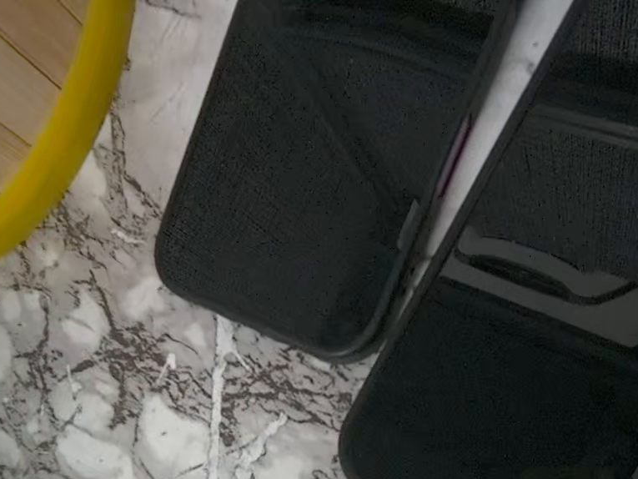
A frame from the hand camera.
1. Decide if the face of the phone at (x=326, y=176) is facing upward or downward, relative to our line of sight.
up
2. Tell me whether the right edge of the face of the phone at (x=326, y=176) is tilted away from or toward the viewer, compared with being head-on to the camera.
toward
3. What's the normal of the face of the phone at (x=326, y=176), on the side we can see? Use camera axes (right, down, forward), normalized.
(-0.36, -0.37, -0.85)
